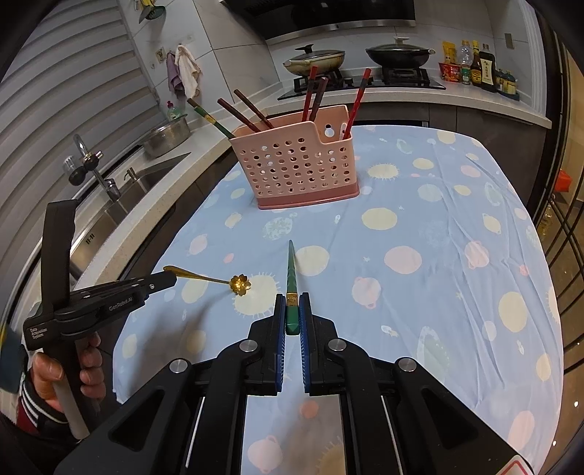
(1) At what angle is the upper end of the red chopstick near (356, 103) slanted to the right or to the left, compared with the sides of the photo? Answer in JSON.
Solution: {"direction": "right", "degrees": 19}
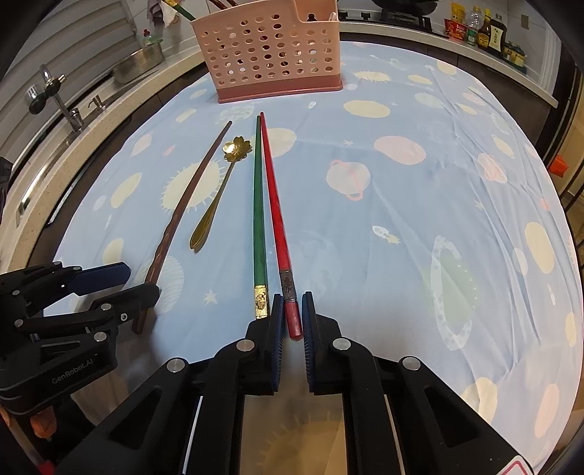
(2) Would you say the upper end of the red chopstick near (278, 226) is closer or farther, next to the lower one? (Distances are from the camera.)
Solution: farther
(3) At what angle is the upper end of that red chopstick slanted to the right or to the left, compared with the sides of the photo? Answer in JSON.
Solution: {"direction": "left", "degrees": 9}
